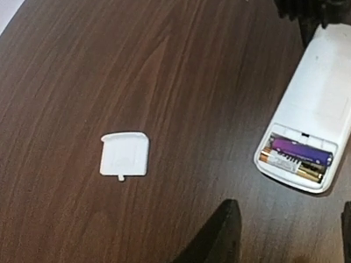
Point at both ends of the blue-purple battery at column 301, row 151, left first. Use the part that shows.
column 272, row 141 and column 332, row 161
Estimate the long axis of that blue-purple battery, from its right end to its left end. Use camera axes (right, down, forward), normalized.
(-0.75, -0.34, 0.56)
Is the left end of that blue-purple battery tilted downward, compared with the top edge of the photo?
no
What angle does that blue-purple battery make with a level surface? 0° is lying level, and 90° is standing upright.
0 degrees
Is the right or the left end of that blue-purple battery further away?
the left end
